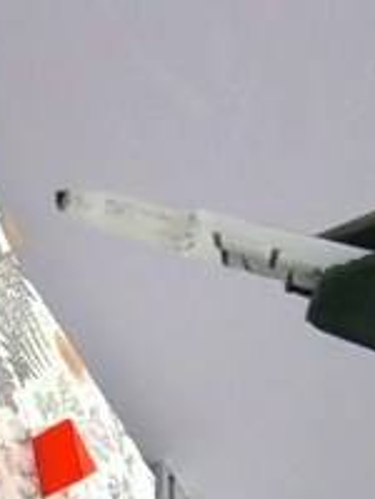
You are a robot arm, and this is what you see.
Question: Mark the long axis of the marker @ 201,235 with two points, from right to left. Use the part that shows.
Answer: 356,276 and 55,197

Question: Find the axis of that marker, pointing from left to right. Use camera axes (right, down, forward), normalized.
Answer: [0.93, 0.29, 0.24]

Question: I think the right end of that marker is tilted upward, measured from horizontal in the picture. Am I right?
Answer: No.

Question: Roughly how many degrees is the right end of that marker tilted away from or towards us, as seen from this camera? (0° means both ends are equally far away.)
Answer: Away by 14 degrees.

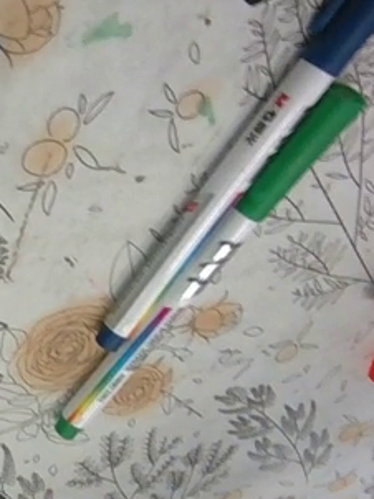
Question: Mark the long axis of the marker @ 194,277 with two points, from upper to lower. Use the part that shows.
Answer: 354,91 and 58,434

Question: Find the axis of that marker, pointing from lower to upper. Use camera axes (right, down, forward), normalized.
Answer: [0.59, -0.76, -0.26]

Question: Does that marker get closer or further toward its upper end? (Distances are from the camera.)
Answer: Closer.

